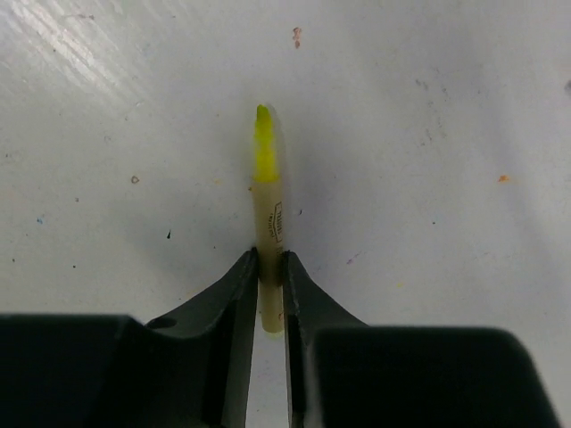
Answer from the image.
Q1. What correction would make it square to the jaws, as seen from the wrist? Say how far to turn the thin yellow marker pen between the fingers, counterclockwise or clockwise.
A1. Turn it 1 degree clockwise

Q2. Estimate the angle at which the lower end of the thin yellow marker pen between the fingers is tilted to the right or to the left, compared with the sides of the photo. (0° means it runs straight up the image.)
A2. 2 degrees to the right

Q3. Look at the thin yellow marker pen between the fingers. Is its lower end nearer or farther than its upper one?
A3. Farther

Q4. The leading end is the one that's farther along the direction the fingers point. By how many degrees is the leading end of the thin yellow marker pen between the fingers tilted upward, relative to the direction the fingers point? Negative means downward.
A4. 64

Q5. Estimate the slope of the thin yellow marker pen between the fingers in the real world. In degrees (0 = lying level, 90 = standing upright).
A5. 4 degrees

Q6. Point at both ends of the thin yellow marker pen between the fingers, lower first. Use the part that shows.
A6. (273, 333) and (264, 105)

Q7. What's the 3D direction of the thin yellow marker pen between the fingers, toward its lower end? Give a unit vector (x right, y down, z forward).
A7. x=0.01, y=0.91, z=0.41

